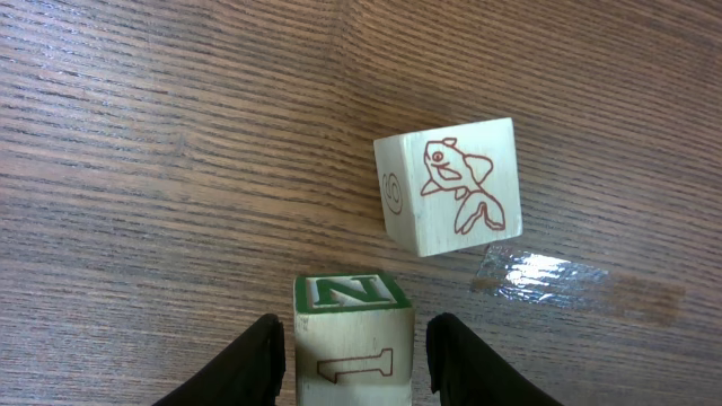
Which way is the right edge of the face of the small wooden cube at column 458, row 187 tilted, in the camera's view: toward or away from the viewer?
Away from the viewer
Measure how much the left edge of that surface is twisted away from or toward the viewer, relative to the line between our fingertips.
11 deg toward the viewer
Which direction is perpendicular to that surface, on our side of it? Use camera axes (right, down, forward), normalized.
[0.18, 0.10, -0.98]
